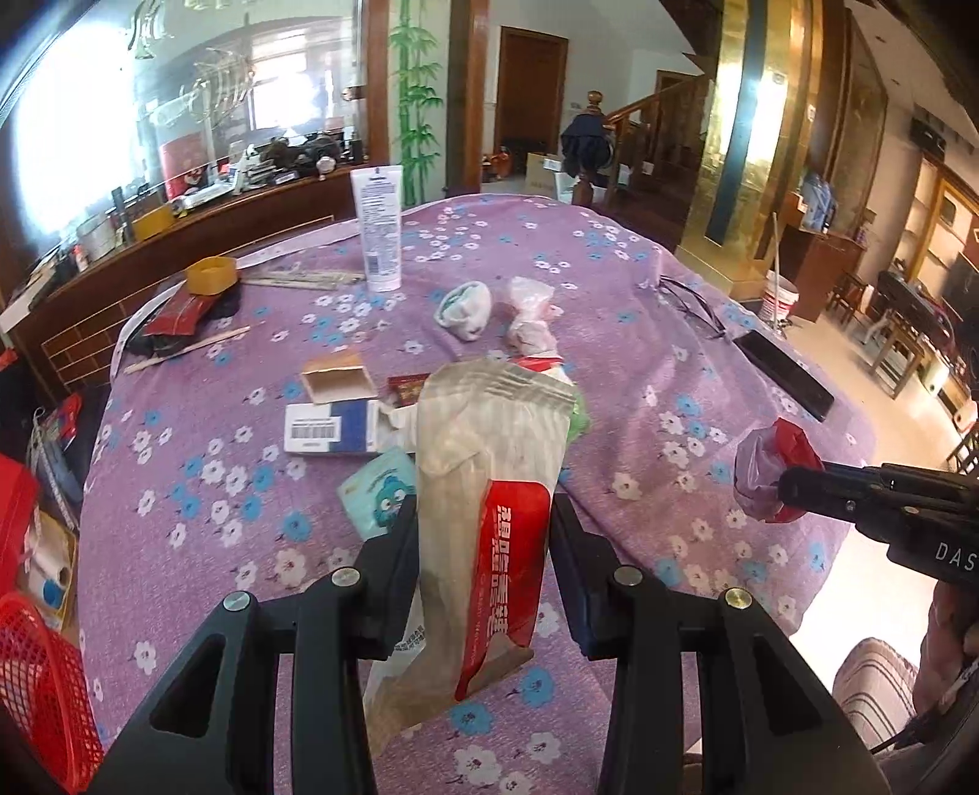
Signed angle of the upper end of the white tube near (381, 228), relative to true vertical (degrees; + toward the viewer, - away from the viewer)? -7
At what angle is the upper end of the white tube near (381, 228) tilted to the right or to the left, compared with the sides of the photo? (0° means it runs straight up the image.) 1° to the left.
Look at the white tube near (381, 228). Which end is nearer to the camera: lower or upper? The upper end.
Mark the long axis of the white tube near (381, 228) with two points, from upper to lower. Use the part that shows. (381, 166) and (383, 291)
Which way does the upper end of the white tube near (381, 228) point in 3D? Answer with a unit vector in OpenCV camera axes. (0.08, -0.79, -0.60)
